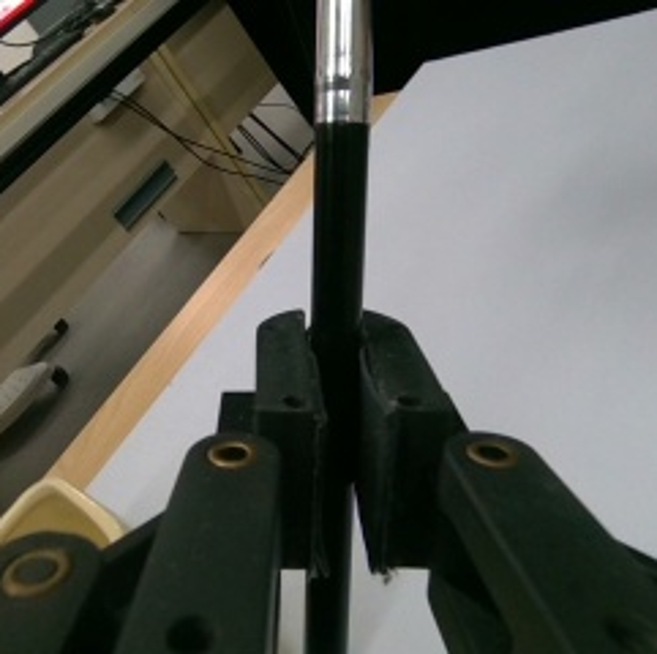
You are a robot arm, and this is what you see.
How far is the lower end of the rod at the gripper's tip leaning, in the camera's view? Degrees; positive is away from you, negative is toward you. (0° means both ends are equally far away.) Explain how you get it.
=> Ends: lower (336, 653); upper (340, 0)
Axis, upper to lower (right, down, forward): (0.00, 1.00, 0.08)
Result: 6
